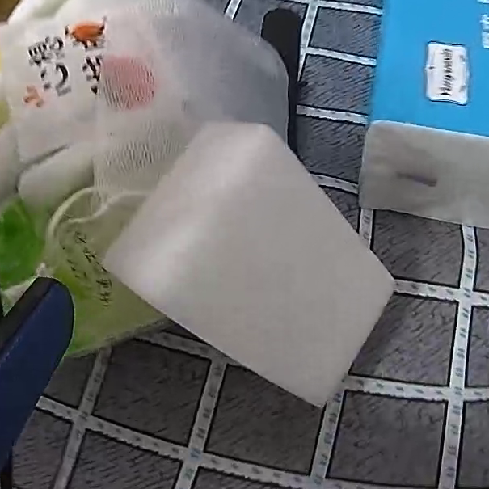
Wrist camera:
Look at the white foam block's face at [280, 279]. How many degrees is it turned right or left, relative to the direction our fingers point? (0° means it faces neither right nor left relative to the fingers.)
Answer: 34° right
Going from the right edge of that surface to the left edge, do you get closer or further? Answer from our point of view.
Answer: Closer
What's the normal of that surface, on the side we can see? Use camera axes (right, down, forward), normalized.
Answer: [0.50, 0.27, -0.82]
